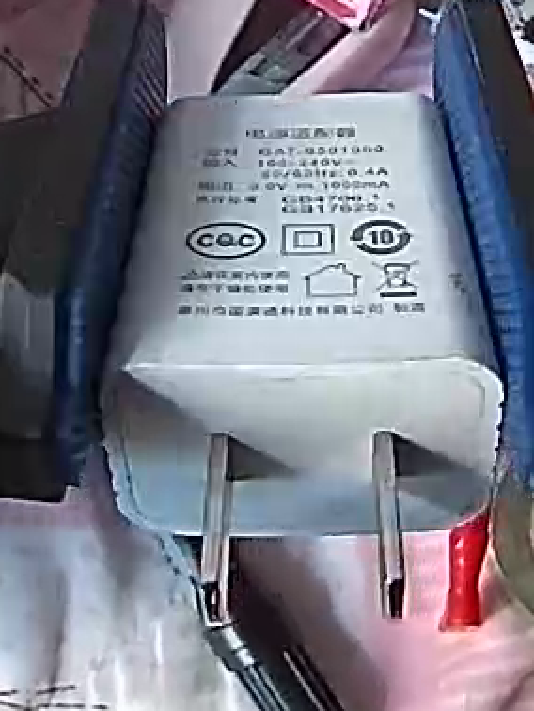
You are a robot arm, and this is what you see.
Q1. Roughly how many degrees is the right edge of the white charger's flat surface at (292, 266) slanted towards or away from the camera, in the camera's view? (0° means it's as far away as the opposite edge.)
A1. towards the camera by 2 deg

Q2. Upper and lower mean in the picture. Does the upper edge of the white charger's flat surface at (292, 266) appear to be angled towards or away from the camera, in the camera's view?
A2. away from the camera

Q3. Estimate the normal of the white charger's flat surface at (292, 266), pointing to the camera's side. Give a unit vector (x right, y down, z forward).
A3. x=-0.04, y=-0.69, z=-0.72

